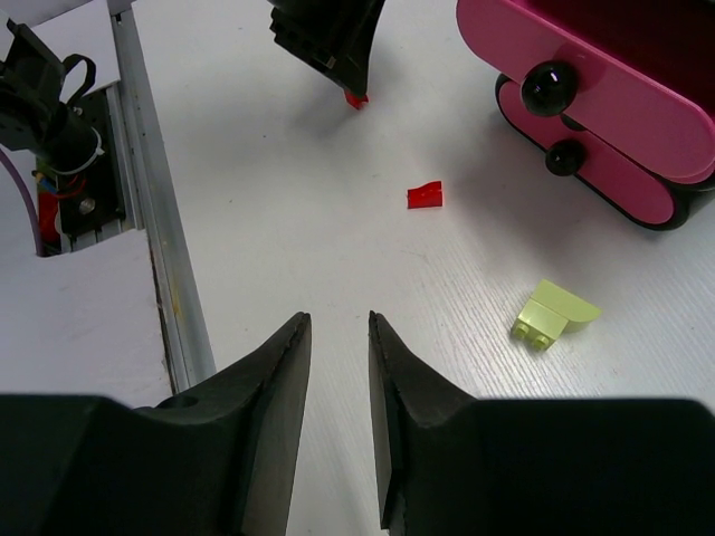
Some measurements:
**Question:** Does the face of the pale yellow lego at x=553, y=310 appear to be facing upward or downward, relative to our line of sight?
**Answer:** upward

